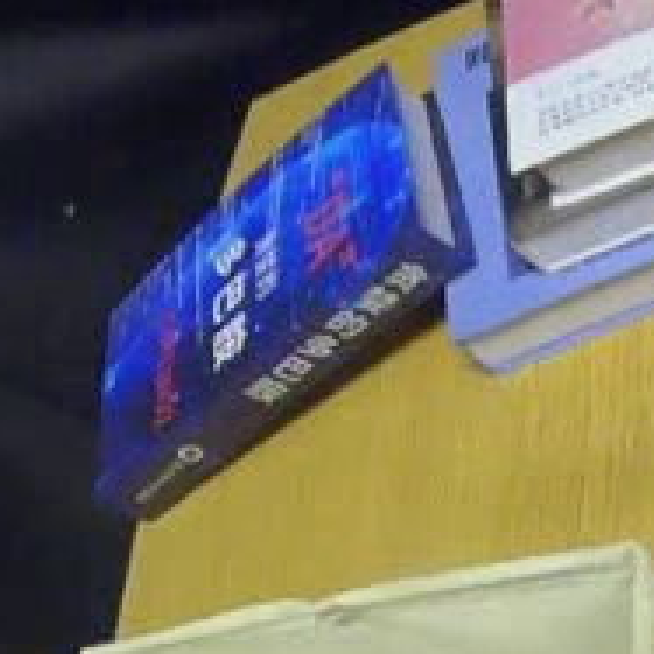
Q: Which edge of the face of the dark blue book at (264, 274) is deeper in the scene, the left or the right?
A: Left.
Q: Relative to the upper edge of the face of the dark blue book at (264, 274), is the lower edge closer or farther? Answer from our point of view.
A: Closer.
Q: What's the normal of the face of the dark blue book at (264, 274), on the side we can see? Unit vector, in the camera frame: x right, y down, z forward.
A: (-0.77, -0.39, -0.50)
